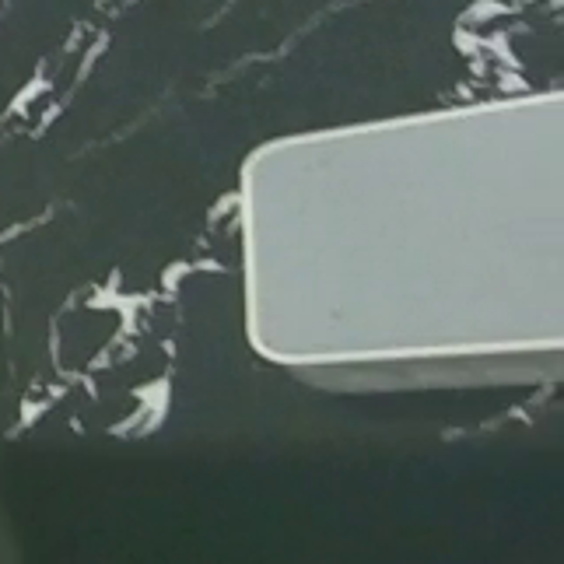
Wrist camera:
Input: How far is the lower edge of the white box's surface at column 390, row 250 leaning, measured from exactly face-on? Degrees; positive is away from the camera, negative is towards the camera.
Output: -22
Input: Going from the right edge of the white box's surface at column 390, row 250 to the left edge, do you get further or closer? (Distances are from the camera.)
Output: further
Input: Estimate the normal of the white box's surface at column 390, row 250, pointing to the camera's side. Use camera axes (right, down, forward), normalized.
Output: x=-0.42, y=-0.33, z=-0.85
